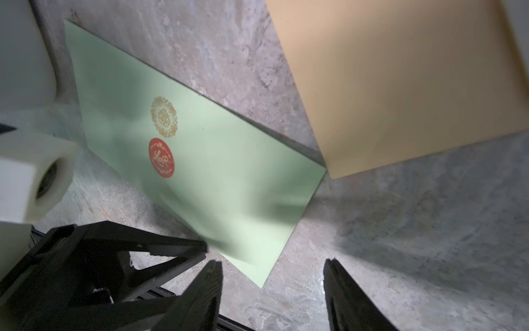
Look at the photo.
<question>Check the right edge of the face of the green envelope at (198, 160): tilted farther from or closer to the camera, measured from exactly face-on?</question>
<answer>closer to the camera</answer>
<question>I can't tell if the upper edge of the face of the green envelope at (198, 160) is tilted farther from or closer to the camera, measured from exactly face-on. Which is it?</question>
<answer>closer to the camera</answer>
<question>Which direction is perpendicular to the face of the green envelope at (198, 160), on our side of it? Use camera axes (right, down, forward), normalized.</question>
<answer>x=-0.42, y=0.37, z=-0.83</answer>
